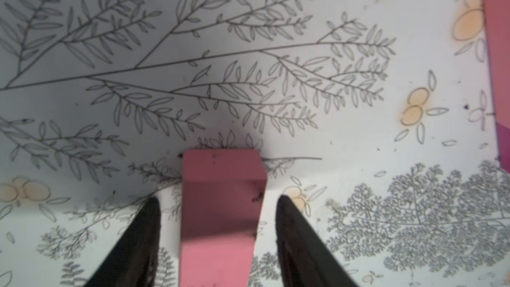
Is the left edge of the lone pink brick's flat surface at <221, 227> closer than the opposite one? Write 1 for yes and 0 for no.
1
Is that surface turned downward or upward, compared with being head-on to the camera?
down
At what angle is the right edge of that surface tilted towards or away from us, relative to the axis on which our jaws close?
6° away
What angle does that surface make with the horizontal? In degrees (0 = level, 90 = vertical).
1°
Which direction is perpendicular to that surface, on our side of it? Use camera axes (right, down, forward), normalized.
(0.25, 0.58, -0.77)
